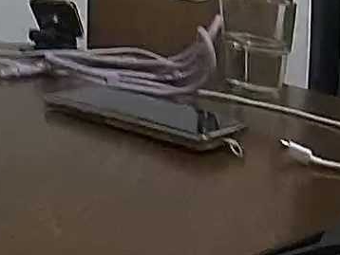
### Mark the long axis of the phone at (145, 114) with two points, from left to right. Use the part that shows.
(46, 93) and (242, 140)

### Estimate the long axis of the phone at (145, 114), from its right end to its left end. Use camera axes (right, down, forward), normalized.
(-0.87, -0.19, 0.45)

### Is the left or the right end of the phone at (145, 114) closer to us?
the right end

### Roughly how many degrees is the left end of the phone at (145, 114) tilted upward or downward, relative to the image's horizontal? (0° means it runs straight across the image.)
upward by 14 degrees

